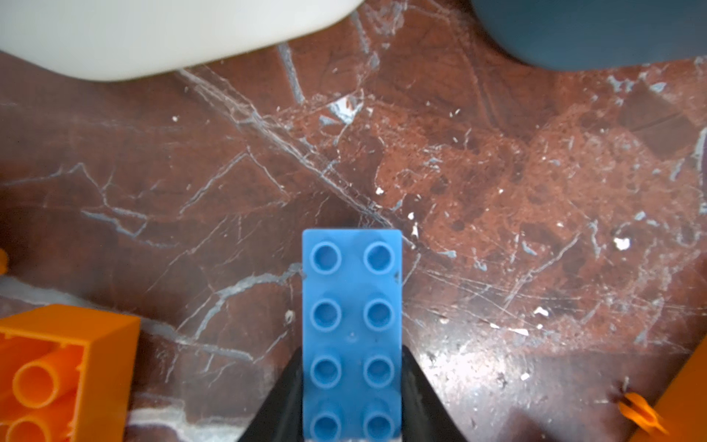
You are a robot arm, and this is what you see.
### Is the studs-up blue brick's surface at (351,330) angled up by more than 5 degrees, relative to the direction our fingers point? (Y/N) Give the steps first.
Normal (right, down, forward): [0.00, -0.02, -1.00]
Fingers: [-0.02, -0.45, 0.89]
Result: Y

